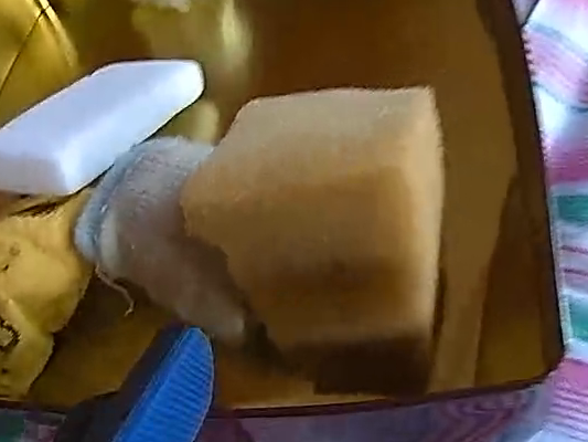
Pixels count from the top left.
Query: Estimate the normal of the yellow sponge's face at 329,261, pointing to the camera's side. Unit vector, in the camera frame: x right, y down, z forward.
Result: x=-0.18, y=0.66, z=-0.73
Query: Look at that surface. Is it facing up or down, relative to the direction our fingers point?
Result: Down.
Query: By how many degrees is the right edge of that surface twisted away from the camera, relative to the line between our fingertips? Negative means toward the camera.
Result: -2
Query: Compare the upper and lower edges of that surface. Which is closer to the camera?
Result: Upper.
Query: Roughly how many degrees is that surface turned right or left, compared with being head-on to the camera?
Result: Left by 11°.
